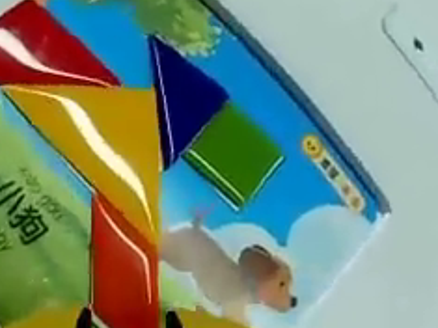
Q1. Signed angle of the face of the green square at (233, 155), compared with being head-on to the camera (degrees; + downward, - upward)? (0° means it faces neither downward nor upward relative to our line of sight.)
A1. -17

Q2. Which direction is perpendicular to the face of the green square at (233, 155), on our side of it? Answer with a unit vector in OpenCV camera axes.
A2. x=0.33, y=-0.25, z=-0.91

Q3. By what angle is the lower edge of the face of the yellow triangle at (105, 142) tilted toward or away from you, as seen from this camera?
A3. 18 degrees toward me

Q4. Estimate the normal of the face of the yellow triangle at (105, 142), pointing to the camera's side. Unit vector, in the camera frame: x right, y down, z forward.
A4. x=0.33, y=-0.26, z=-0.91

